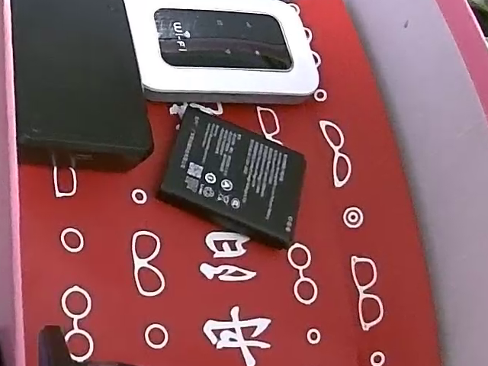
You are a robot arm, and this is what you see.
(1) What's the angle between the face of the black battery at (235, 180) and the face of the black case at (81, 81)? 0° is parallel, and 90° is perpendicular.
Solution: 12 degrees
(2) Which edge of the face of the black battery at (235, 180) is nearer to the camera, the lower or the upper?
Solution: lower
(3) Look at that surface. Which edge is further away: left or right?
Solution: right
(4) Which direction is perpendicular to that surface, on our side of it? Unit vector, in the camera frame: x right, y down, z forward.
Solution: x=0.40, y=-0.43, z=-0.81
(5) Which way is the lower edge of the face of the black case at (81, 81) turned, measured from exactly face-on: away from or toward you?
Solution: toward
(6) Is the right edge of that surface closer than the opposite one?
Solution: no
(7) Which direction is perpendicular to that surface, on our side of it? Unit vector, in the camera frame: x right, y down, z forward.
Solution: x=0.58, y=-0.39, z=-0.71
